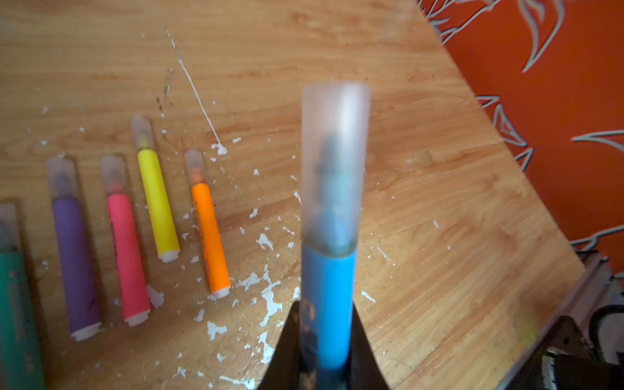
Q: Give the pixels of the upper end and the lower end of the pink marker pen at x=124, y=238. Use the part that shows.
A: x=110, y=154 and x=140, y=323
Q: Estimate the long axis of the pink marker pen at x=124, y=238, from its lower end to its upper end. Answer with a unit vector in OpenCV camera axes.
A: [-0.38, -0.90, 0.21]
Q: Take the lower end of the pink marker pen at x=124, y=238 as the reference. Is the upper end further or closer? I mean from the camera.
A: Further.
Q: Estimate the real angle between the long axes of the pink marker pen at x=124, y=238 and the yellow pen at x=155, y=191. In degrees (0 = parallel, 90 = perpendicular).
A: 1 degree.
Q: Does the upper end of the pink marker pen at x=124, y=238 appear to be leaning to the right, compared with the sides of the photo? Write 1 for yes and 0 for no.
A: 0
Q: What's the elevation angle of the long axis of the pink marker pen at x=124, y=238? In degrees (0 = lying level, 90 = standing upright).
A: 0 degrees.
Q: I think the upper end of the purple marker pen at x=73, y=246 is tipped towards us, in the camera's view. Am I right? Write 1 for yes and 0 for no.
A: 0
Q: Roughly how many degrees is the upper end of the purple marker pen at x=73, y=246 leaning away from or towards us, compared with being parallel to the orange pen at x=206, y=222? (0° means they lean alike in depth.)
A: 0 degrees.
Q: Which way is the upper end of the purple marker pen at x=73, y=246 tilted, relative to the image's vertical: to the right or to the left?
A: To the left.
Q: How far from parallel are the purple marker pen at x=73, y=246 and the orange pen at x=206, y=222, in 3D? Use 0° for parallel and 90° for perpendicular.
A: 4 degrees.
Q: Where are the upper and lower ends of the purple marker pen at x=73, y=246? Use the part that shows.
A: x=60, y=157 and x=86, y=338
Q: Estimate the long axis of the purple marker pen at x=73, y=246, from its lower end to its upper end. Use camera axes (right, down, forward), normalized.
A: [-0.41, -0.89, 0.22]
